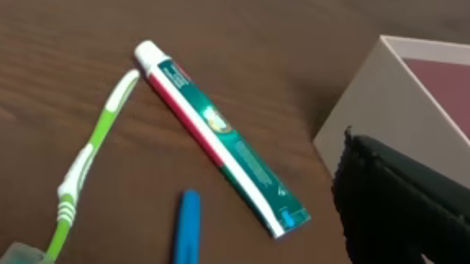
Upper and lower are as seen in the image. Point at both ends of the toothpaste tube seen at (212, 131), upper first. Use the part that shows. (139, 45) and (296, 229)
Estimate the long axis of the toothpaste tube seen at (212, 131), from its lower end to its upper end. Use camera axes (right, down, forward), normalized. x=-0.63, y=-0.72, z=0.28
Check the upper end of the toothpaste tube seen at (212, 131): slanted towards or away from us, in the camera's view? away
